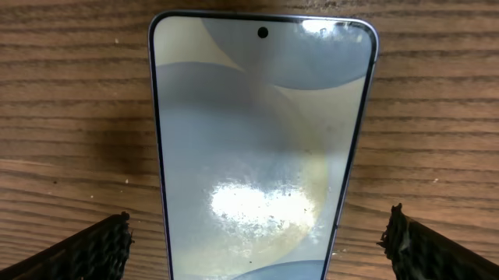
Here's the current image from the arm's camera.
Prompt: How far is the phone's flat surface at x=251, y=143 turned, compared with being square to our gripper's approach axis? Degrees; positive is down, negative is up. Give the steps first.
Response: Normal (right, down, forward): x=-0.03, y=0.35, z=-0.94
Fingers: x=0.01, y=-0.44, z=0.90
Result: -5

